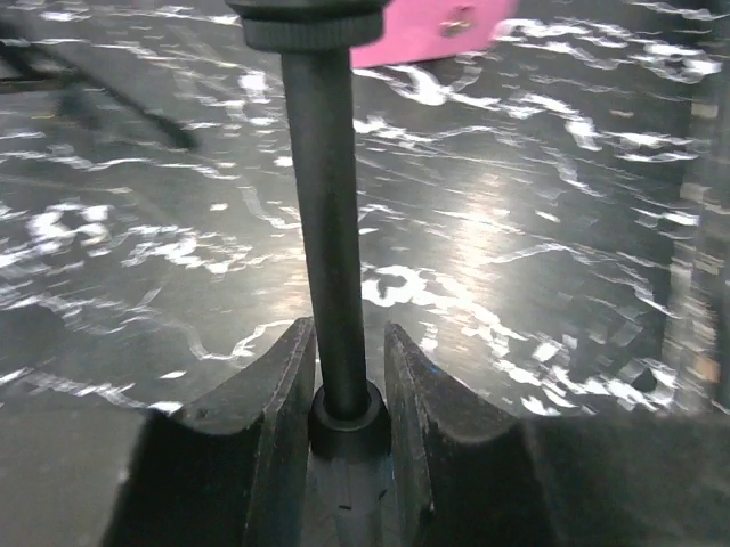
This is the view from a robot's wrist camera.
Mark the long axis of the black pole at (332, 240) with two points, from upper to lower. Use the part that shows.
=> (313, 50) and (350, 419)
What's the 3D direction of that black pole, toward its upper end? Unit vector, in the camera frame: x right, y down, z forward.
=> (-0.05, -0.82, -0.57)
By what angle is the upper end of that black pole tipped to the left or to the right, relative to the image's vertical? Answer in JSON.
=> {"direction": "left", "degrees": 6}
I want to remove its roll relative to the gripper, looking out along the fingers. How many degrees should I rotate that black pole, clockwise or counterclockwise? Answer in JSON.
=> {"turn": "CW", "degrees": 4}
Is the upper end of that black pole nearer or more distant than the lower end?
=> Nearer
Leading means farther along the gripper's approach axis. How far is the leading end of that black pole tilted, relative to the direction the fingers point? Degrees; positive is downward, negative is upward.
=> -75
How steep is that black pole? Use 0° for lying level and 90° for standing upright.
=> 41 degrees
